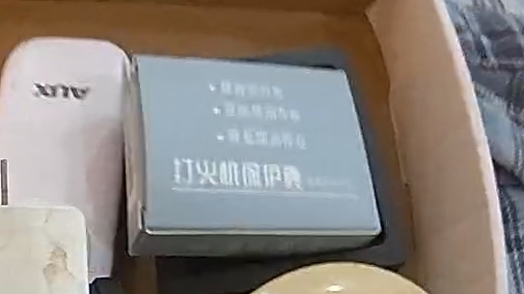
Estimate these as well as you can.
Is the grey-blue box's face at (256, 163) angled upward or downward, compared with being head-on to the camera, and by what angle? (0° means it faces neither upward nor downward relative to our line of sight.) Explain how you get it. Normal (right, down, forward): (0.39, -0.45, -0.80)
Result: 27 degrees up.
